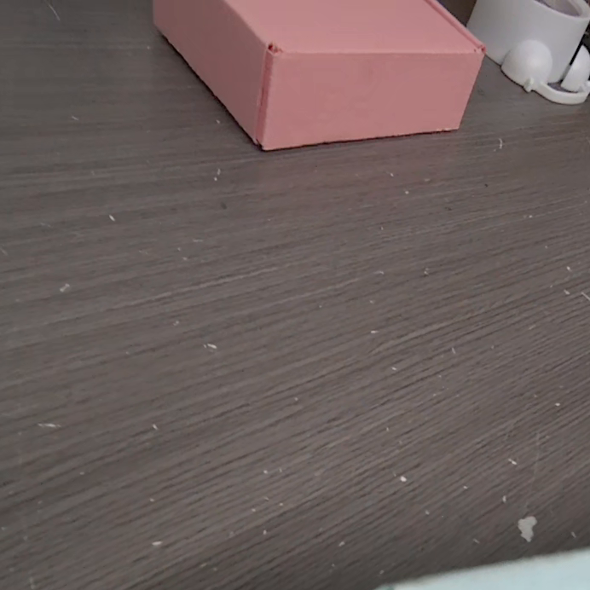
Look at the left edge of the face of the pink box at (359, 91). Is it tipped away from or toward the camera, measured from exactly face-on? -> Toward
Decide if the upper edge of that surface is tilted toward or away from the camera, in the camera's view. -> Toward
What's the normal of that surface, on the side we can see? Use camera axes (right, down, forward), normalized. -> (0.56, 0.59, -0.58)
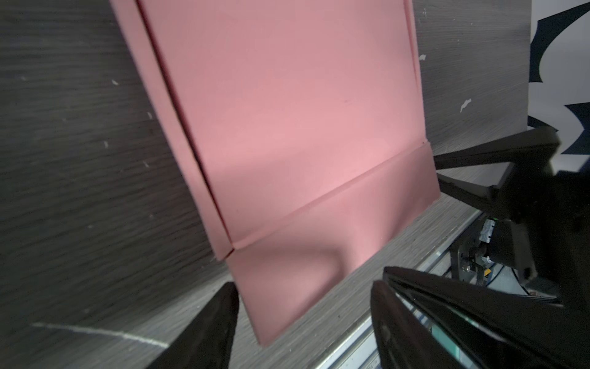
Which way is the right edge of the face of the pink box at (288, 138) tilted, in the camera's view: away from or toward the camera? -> Away
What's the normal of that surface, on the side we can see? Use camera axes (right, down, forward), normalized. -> (0.47, 0.04, -0.88)
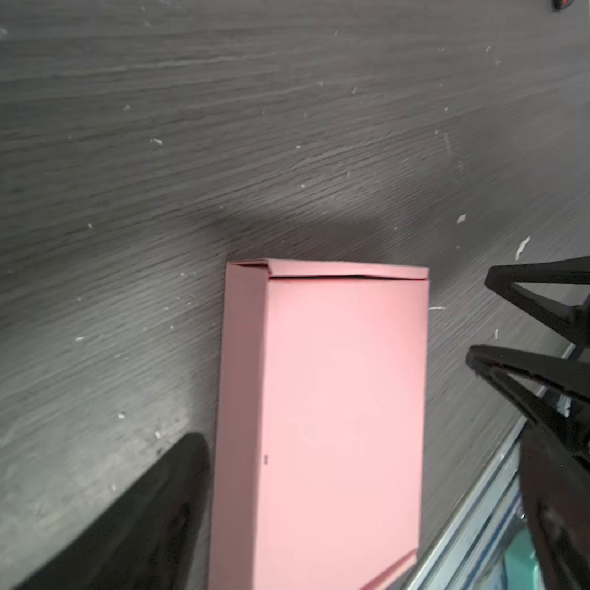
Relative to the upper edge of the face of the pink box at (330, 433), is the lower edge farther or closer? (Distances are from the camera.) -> Farther
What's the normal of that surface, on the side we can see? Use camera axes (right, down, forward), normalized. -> (0.55, 0.12, -0.83)
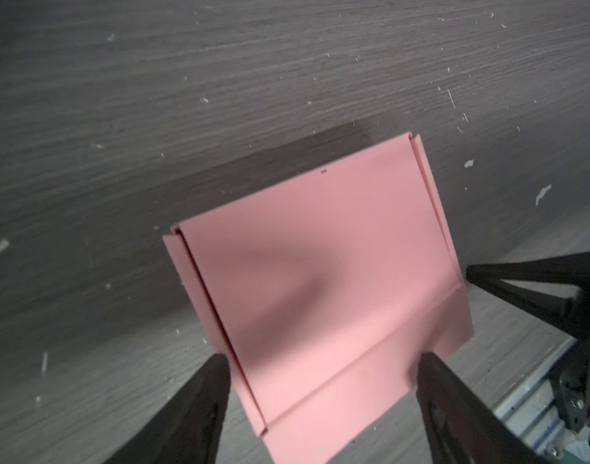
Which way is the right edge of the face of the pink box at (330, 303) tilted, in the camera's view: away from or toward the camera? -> Away
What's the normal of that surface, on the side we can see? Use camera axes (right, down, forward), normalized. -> (0.28, 0.01, -0.96)
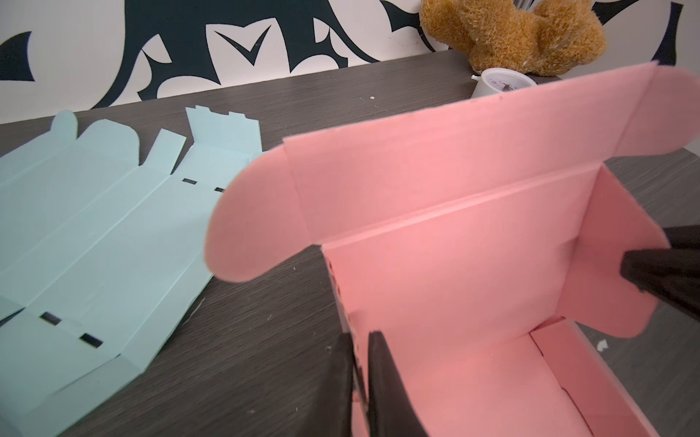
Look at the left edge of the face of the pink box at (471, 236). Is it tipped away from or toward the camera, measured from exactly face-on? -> Toward
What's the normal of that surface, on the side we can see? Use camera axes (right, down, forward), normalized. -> (0.24, 0.54, -0.81)
